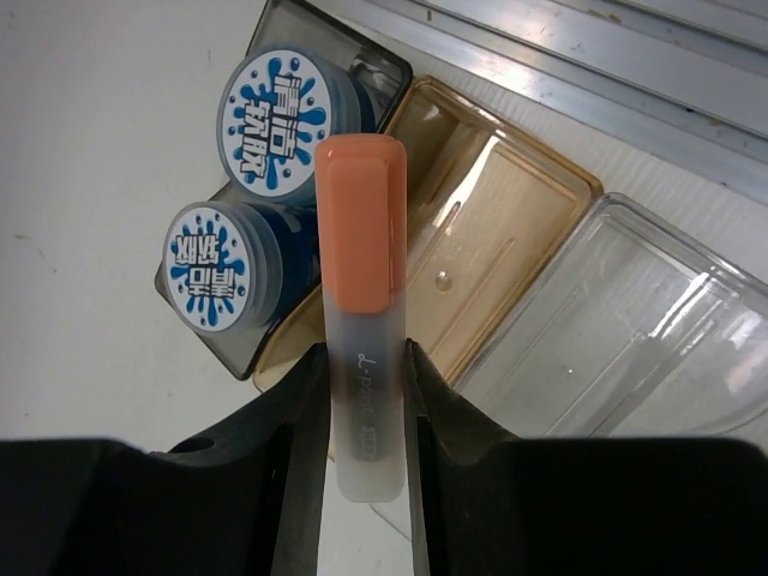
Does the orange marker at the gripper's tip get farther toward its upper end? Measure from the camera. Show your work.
Ends: upper 362,135; lower 369,501
Axis, lower to upper (right, down, forward): [0.00, -0.92, -0.38]
Result: no

